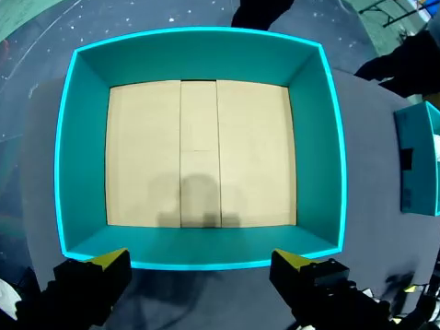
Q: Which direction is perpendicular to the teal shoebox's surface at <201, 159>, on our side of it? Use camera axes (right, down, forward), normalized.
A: x=0.09, y=-0.08, z=-0.99
